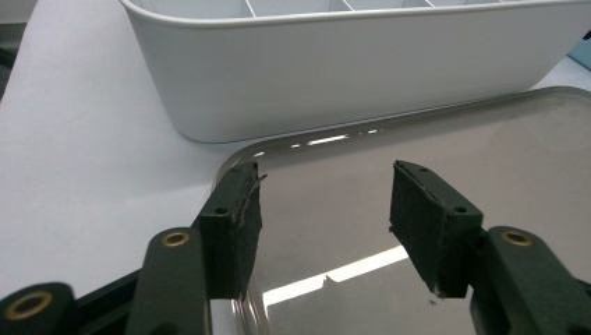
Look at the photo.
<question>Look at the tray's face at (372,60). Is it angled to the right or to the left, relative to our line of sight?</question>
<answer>to the right</answer>
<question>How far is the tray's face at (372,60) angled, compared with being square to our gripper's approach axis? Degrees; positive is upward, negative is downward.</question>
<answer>-39</answer>
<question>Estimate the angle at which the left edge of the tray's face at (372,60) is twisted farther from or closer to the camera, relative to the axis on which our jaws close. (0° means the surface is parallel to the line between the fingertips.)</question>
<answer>closer to the camera by 18 deg</answer>
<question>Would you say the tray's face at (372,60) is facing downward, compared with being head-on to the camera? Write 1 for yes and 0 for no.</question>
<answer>1</answer>
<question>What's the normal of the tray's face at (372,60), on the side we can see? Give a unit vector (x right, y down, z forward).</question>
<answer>(0.31, 0.80, -0.52)</answer>
